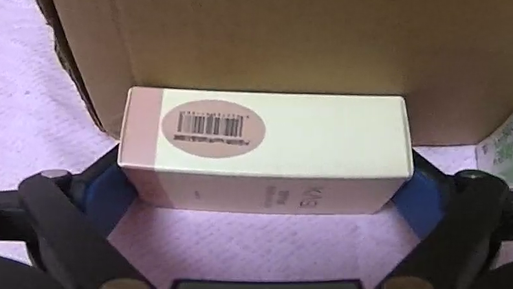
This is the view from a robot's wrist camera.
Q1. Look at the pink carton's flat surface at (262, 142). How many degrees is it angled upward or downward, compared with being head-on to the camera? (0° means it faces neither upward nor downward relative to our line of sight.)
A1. upward by 18 deg

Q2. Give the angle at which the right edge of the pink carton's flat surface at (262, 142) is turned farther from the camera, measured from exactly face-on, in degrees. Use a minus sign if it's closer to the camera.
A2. 3

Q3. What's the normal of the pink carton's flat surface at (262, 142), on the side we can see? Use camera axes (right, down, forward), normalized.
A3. (0.04, -0.30, -0.95)

